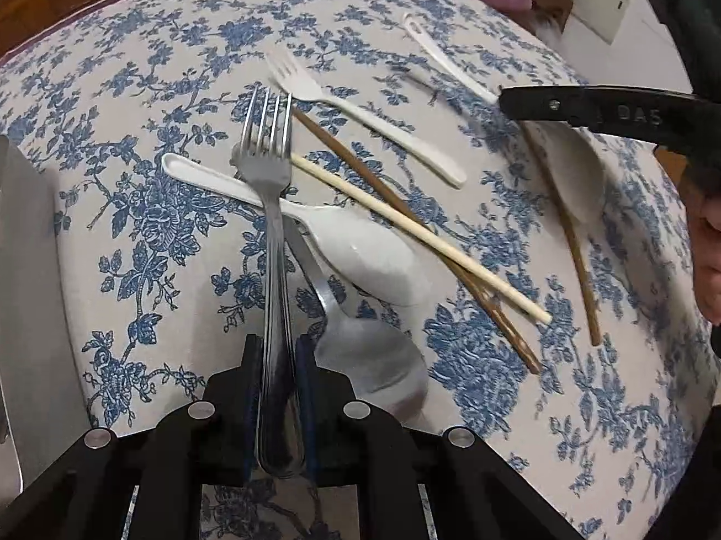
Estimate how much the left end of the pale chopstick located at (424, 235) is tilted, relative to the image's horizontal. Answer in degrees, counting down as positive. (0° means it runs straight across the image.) -33
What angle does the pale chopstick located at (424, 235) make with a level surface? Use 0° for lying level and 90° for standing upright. 0°
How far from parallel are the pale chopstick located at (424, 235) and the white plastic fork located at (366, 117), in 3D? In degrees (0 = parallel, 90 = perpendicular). 9°
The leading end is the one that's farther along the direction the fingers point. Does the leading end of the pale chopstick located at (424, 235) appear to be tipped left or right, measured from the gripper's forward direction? left
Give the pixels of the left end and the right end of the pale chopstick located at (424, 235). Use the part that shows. (289, 158) and (549, 323)
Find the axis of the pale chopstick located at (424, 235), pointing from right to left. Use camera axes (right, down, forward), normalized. [-0.84, -0.54, 0.11]
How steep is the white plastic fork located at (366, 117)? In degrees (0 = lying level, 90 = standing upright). 2°
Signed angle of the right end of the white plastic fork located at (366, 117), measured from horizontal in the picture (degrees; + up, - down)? -29
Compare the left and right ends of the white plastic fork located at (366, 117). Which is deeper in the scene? the left end
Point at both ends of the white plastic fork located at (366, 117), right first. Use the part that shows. (465, 181) and (260, 65)
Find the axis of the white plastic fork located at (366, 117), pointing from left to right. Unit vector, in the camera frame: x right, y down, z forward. [0.75, 0.63, -0.21]
